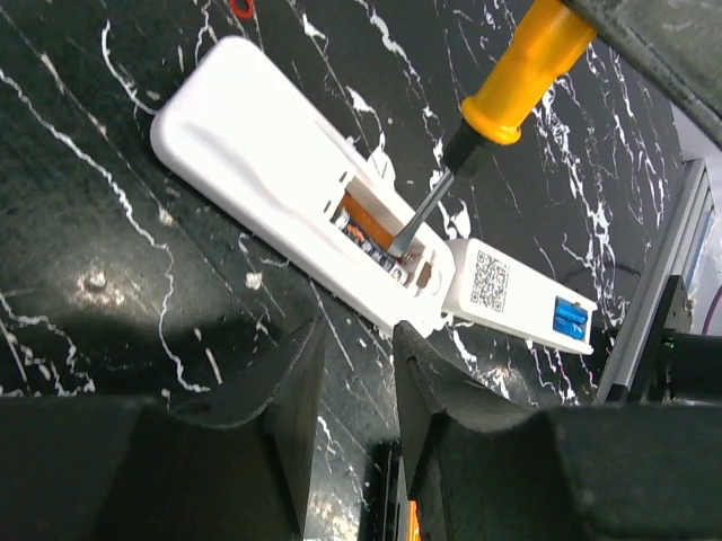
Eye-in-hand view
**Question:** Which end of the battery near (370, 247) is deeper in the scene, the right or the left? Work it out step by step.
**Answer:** Ends: left (334, 213); right (406, 281)
Axis, right to left (right, down, forward): [-0.64, -0.57, -0.51]
Result: right

